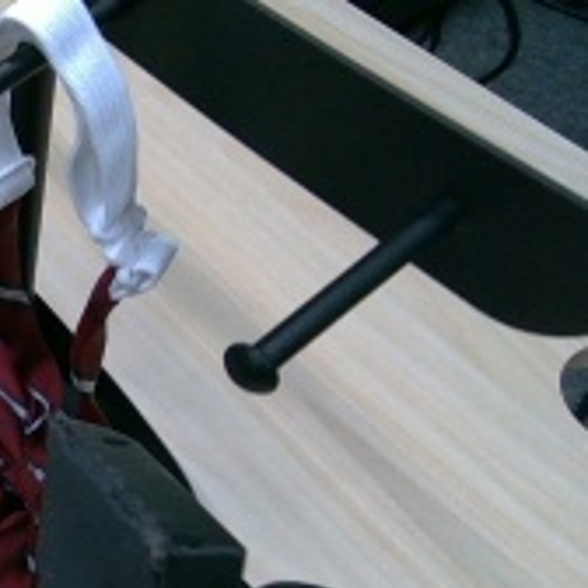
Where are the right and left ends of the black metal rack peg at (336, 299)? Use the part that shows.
(456, 204) and (234, 381)
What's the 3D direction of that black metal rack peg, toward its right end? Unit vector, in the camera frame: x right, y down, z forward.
(0.59, -0.52, 0.61)
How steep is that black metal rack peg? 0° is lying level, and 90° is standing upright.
2°.
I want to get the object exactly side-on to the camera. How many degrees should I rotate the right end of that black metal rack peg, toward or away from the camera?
Turn it toward the camera by 40°.
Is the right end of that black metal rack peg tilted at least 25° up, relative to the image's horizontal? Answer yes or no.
Yes.
